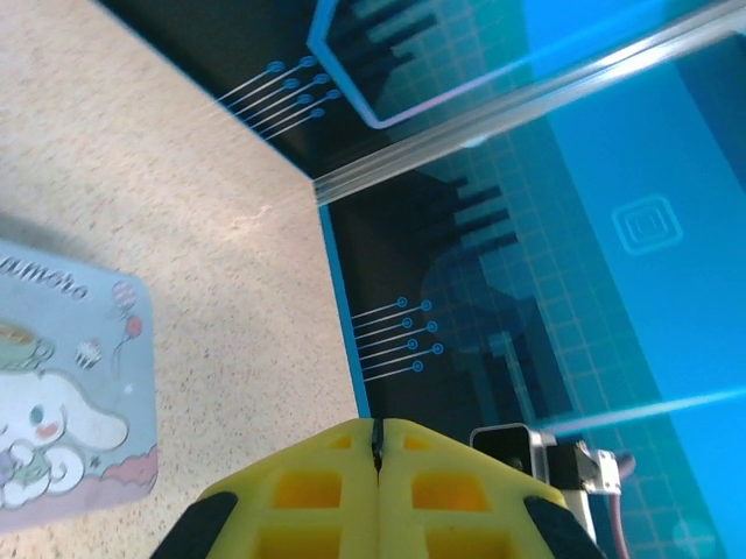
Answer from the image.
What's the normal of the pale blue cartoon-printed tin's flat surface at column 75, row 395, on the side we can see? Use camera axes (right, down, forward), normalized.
x=0.90, y=-0.30, z=-0.32

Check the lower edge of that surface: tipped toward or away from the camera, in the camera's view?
Toward the camera.

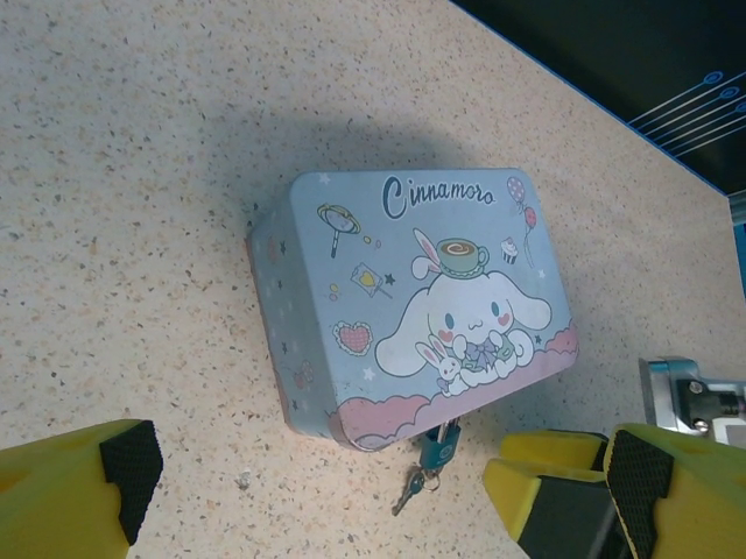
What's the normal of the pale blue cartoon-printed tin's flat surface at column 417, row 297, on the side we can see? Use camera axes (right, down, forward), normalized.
x=0.52, y=-0.21, z=-0.83

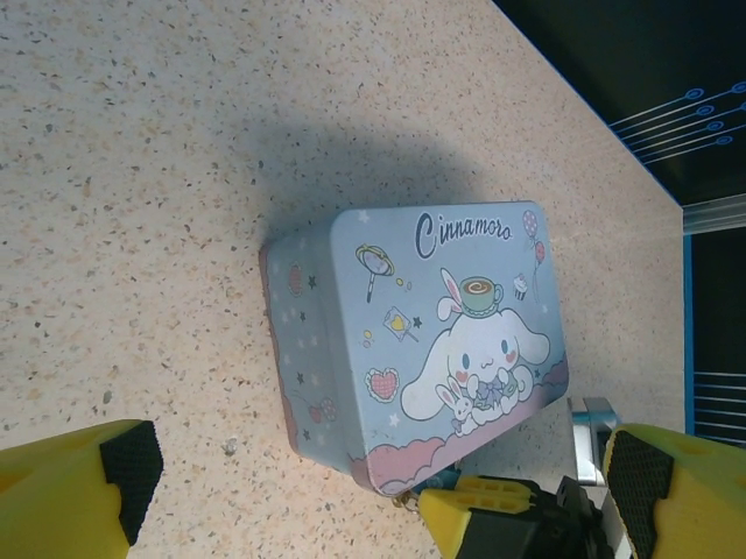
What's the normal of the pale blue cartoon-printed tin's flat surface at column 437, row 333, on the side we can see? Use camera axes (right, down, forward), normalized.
x=0.62, y=-0.09, z=-0.78

